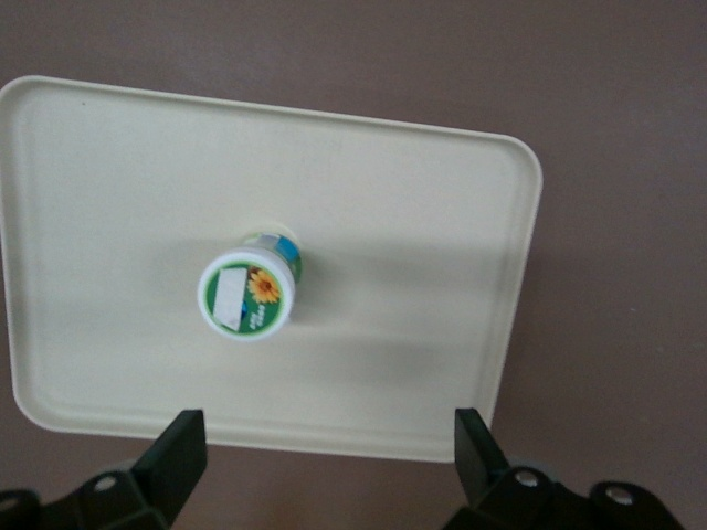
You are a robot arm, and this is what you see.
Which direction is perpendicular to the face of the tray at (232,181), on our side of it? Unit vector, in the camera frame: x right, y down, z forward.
x=0.03, y=0.23, z=-0.97
